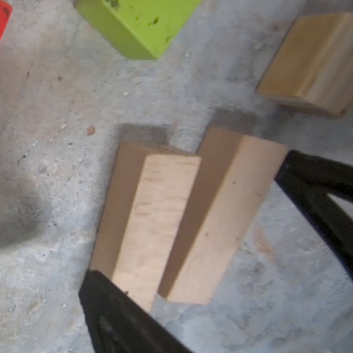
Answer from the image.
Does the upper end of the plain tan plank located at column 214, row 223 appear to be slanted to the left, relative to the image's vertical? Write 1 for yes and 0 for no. 0
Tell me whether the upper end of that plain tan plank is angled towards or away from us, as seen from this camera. Towards
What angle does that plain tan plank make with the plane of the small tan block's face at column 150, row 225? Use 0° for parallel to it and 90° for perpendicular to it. 2 degrees
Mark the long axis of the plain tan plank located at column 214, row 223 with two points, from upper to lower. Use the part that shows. column 253, row 136 and column 177, row 306
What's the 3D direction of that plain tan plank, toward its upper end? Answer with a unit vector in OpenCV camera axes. (0.33, -0.93, -0.15)
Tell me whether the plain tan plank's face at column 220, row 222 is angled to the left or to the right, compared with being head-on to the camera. Right
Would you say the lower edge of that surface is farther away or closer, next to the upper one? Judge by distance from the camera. Farther away
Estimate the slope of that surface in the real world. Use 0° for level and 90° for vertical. 1 degree
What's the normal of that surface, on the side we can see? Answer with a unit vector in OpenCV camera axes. (0.69, 0.37, -0.62)
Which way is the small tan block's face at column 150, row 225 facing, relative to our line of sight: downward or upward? Down
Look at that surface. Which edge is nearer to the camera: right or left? Left
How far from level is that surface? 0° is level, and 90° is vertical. 1 degree
